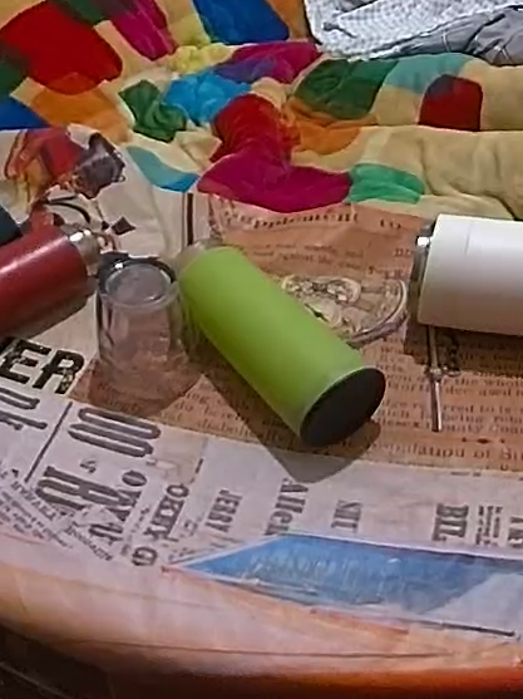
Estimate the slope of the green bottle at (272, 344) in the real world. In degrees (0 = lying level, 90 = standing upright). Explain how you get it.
Ends: lower (359, 428); upper (188, 255)
Axis, upper to lower (right, down, forward): [0.55, 0.62, -0.57]
Up: [-0.04, -0.68, -0.73]
Result: 1°
